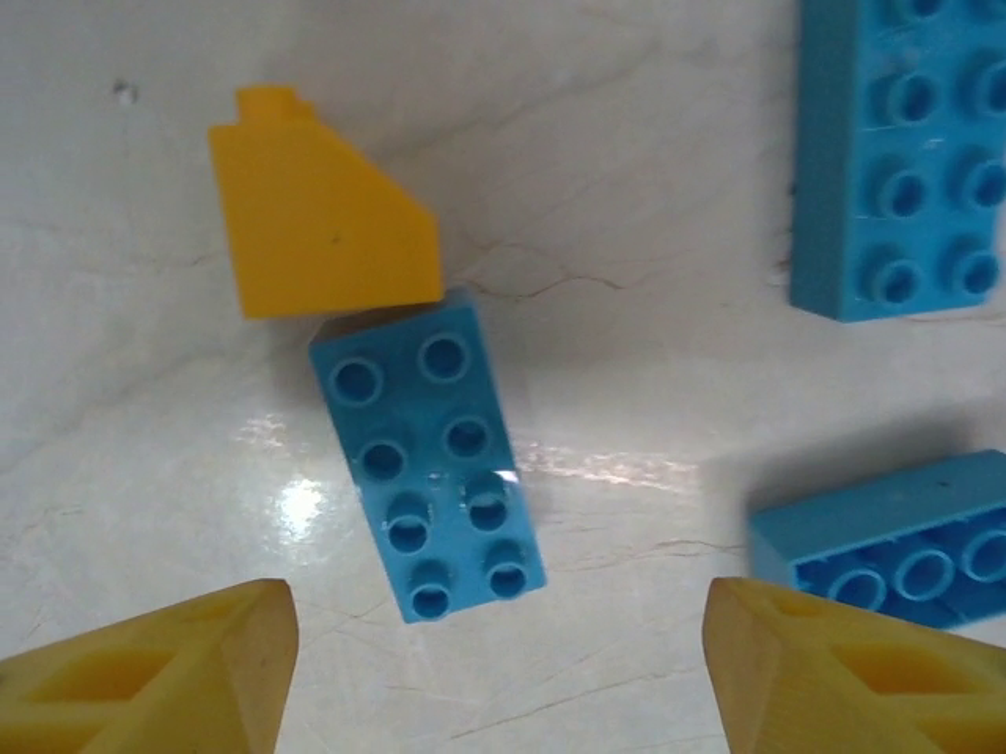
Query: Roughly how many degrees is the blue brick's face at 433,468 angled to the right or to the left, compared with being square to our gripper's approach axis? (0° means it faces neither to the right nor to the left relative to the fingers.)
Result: 8 degrees right
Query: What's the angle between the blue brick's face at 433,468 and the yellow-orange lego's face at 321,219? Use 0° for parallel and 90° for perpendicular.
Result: 3 degrees
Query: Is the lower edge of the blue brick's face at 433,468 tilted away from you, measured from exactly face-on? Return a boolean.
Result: true
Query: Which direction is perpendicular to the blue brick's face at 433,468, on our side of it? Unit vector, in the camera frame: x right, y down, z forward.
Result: [0.15, 0.32, -0.94]
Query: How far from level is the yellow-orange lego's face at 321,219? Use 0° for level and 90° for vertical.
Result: 1 degree
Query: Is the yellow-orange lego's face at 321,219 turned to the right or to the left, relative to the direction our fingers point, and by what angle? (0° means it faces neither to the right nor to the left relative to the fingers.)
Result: 5 degrees right
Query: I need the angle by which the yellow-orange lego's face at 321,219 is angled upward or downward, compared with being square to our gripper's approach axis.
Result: 8 degrees up
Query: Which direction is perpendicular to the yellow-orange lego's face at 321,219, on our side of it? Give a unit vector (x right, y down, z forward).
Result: [0.10, 0.31, -0.95]
